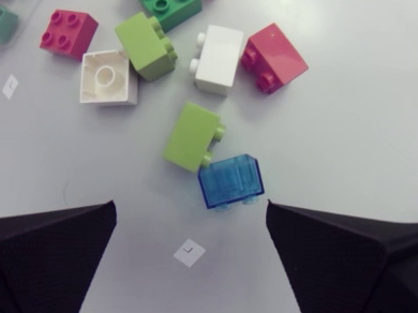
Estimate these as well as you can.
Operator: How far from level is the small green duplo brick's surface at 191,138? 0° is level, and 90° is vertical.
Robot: 2°.
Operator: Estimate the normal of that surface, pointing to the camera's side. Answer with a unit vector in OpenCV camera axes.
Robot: (0.01, 0.11, -0.99)
